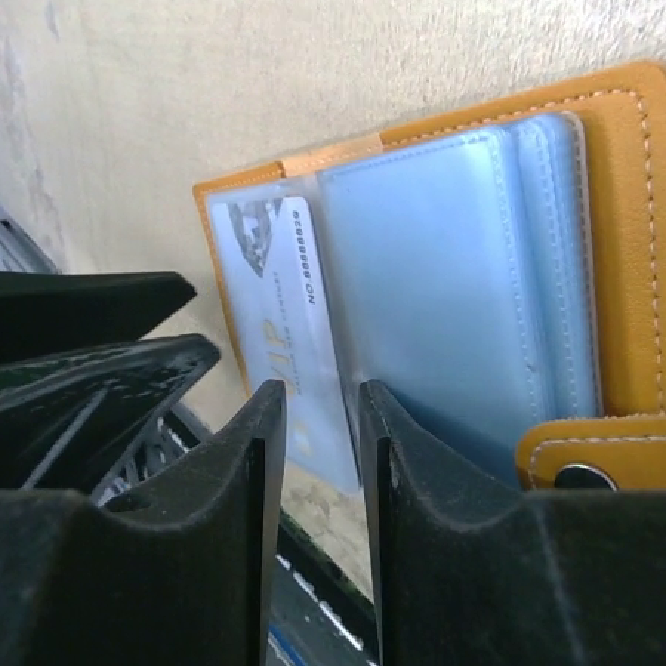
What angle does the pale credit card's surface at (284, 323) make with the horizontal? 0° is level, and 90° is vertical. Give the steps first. Normal (right, down, forward): [-0.79, 0.32, -0.53]
Up: [-0.78, 0.32, -0.54]
Result: 1 deg
